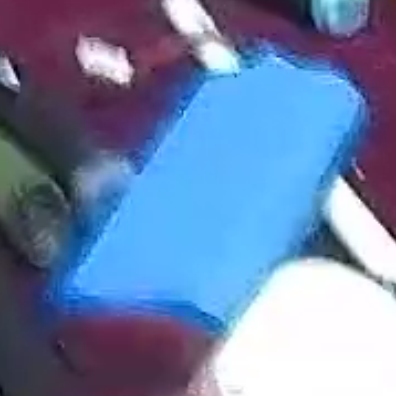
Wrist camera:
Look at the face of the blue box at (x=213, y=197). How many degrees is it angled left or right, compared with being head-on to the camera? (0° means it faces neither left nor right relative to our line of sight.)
Left by 7°
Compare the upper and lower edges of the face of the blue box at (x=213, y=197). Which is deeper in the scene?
The upper edge
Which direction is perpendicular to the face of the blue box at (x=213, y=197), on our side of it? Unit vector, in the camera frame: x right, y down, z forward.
[-0.08, -0.80, -0.60]
